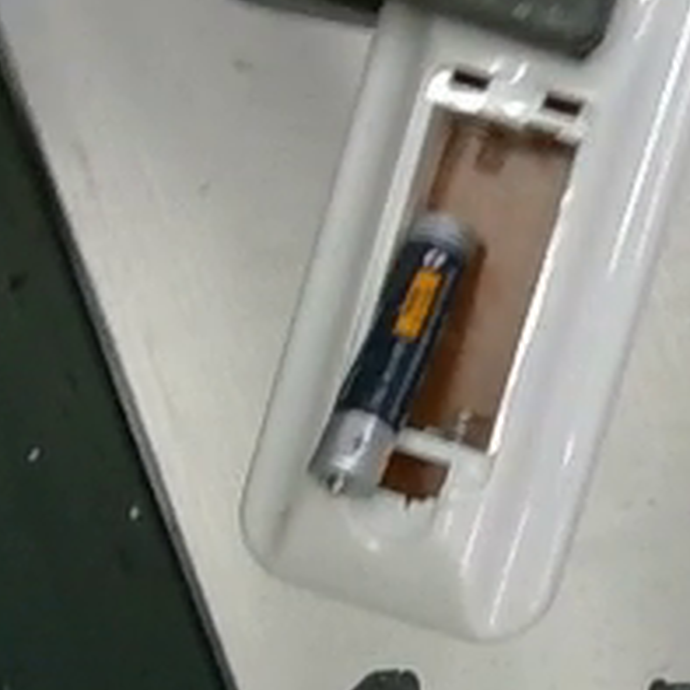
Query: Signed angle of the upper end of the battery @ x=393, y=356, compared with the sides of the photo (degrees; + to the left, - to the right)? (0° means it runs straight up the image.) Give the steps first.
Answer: Ends: upper x=450, y=217; lower x=337, y=494
Result: -22
